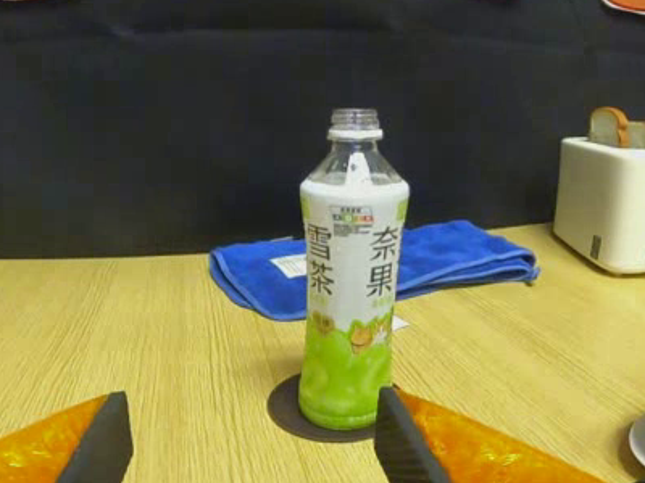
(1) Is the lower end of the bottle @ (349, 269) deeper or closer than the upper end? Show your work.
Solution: Ends: lower (338, 429); upper (352, 108)
Axis, upper to lower (right, down, forward): [-0.02, 0.97, 0.24]
Result: deeper
